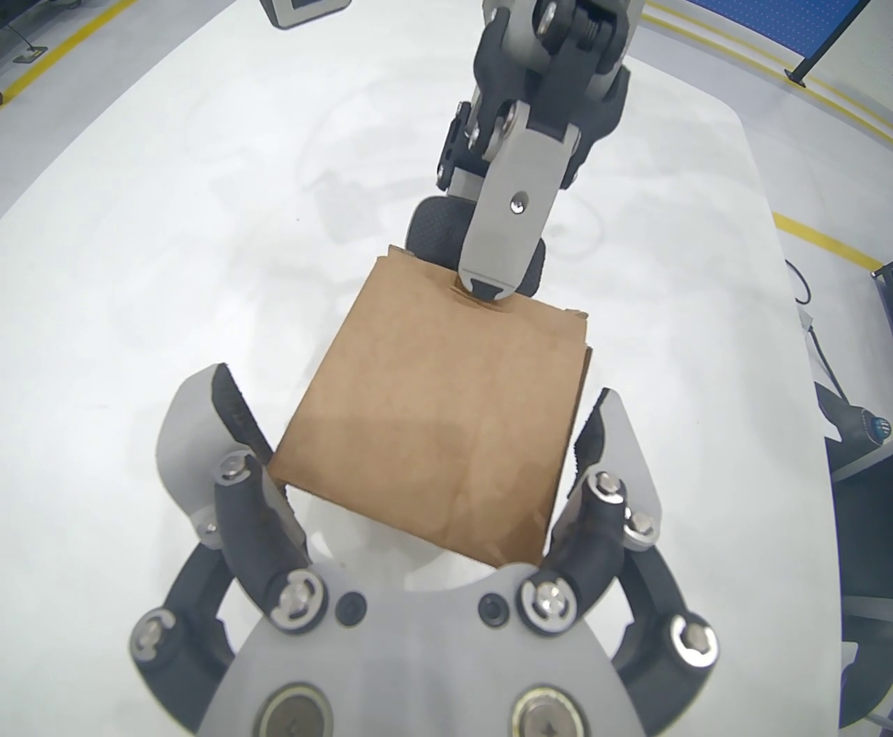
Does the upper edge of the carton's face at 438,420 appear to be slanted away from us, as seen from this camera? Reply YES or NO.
YES
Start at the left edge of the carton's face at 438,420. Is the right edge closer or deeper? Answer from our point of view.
Deeper
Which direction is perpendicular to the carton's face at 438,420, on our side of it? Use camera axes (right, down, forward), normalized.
x=0.21, y=-0.38, z=-0.90
